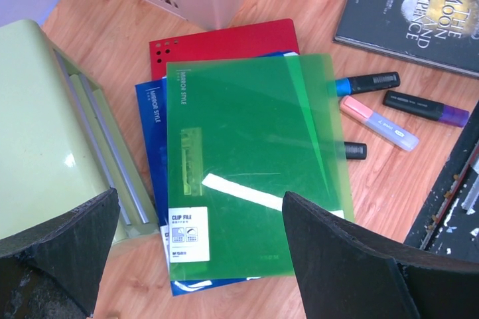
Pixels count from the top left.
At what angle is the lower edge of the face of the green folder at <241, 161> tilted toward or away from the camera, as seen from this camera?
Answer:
13° toward
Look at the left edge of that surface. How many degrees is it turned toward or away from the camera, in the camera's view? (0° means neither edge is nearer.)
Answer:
6° toward
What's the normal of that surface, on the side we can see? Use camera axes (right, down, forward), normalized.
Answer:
[0.09, -0.22, -0.97]
